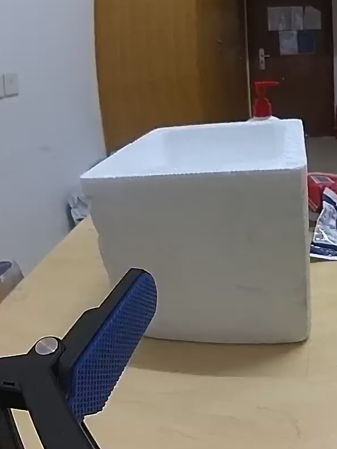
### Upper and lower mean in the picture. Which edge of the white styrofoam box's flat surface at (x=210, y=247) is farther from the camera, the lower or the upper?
The lower edge.

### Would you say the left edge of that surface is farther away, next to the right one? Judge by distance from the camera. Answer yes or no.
Yes.

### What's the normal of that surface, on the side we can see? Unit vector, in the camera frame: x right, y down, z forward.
x=-0.32, y=0.45, z=-0.83

